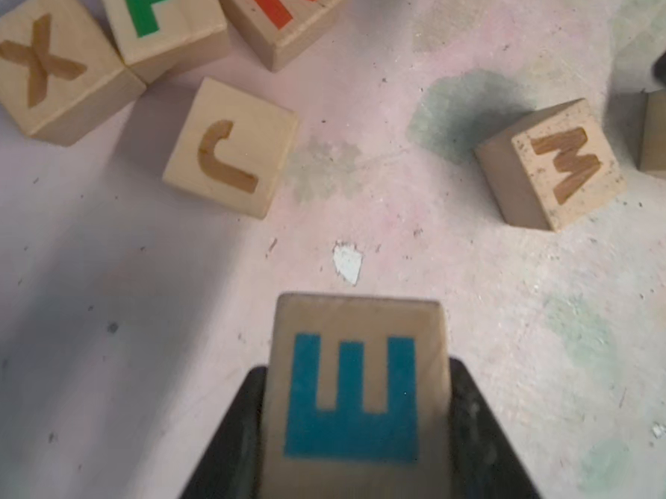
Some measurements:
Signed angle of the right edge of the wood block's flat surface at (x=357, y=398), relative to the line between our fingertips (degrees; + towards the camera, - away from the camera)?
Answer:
-1
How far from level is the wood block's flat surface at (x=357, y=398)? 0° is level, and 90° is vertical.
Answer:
25 deg
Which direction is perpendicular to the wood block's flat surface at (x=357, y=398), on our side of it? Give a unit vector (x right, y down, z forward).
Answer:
(-0.02, -0.27, -0.96)
